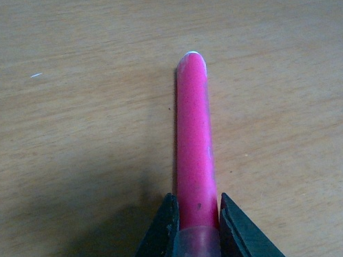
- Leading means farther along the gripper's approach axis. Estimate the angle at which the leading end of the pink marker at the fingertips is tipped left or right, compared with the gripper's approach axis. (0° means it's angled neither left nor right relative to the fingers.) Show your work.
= Ends: upper <191, 51>; lower <198, 229>
Axis, lower to upper (right, down, forward): [0.02, -0.76, 0.64]
Fingers: [-0.01, -0.42, 0.91]
Result: 1 deg right
